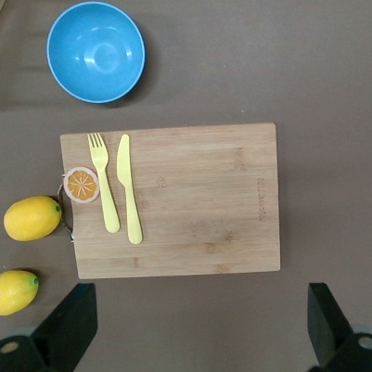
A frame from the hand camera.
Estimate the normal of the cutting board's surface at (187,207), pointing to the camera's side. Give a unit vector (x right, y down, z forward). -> x=-0.12, y=0.23, z=-0.97
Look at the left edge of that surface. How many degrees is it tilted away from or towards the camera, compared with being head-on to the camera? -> 7 deg away
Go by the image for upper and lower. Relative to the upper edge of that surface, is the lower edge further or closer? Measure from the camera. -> Further
